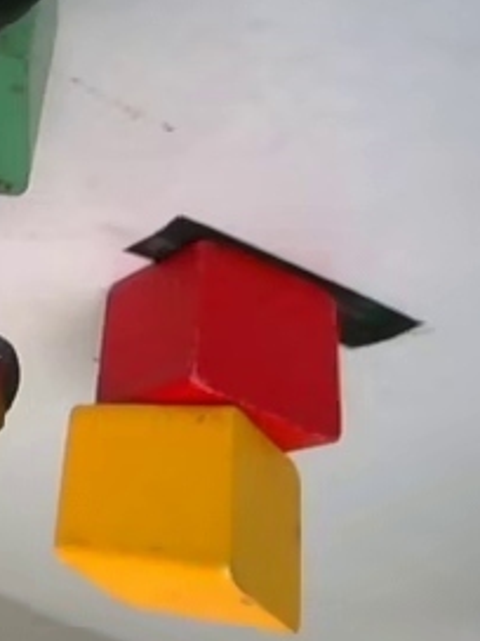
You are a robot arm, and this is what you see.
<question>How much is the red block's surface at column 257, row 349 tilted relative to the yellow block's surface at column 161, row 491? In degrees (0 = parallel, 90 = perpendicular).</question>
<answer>63°</answer>
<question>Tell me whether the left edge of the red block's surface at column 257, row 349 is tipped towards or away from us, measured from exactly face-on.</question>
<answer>towards</answer>
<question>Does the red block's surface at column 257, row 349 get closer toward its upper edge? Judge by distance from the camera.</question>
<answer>no</answer>
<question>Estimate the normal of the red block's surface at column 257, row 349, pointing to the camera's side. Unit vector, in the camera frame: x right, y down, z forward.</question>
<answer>x=0.64, y=-0.32, z=-0.70</answer>
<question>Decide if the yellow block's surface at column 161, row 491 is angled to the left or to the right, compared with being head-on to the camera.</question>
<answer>left</answer>
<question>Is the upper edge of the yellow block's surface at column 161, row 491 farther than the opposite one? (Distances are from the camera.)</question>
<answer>yes</answer>
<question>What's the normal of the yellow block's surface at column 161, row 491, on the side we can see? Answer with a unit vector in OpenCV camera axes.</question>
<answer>x=-0.40, y=-0.42, z=-0.81</answer>
